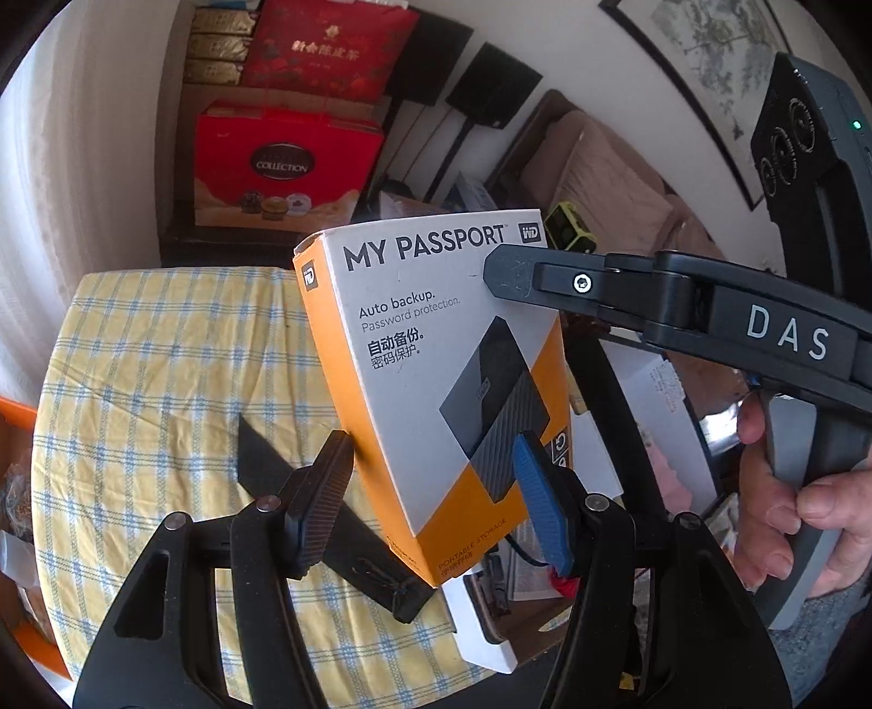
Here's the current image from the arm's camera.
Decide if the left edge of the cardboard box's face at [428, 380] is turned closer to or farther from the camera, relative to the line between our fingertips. closer to the camera
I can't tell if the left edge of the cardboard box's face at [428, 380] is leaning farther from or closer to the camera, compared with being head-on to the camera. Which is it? closer to the camera
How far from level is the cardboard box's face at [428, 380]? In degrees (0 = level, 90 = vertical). 36°
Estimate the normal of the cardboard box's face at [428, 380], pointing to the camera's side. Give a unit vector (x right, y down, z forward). [0.55, 0.05, -0.83]
